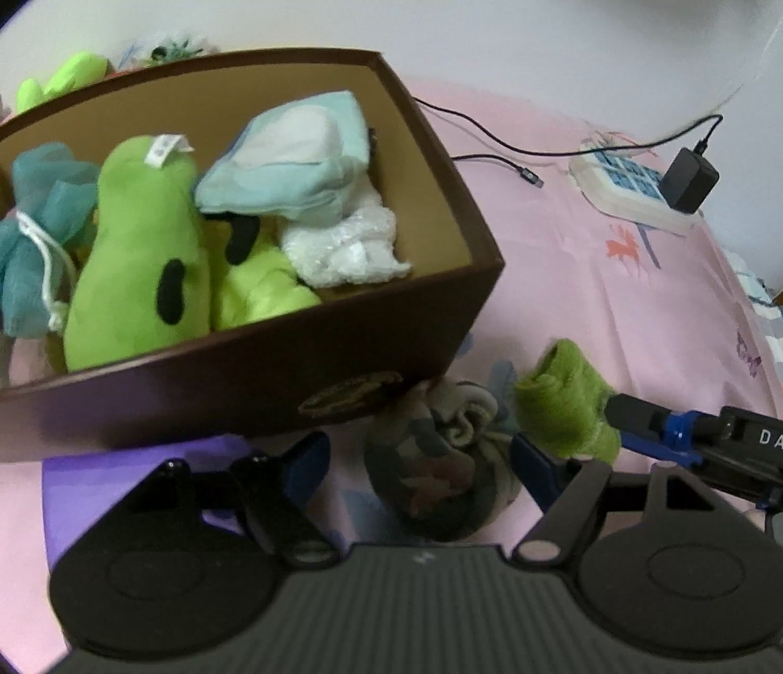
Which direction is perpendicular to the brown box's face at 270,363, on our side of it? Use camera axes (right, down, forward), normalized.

[0.36, 0.83, -0.43]

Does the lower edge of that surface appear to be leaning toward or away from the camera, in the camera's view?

Away.

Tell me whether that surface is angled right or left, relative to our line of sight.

Right.

